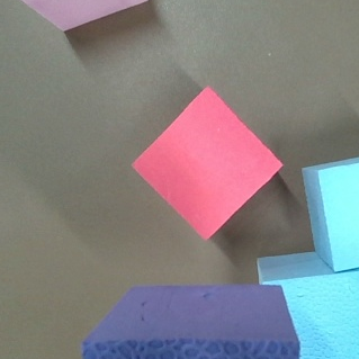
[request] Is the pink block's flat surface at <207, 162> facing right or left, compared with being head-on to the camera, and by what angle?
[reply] 3 deg left.
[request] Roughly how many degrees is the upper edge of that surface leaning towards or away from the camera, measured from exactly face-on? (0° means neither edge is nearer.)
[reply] 0 deg.
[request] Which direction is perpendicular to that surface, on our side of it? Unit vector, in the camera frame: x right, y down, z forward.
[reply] [-0.12, 0.04, -0.99]
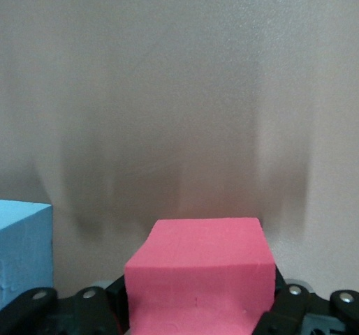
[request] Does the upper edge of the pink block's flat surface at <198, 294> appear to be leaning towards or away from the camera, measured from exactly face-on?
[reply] Towards the camera.
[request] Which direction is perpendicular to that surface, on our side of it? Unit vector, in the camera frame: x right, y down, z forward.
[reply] [-0.12, 0.07, -0.99]
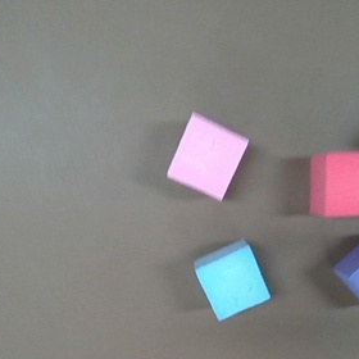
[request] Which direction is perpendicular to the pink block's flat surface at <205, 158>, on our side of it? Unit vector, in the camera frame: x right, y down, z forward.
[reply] [0.02, 0.01, -1.00]
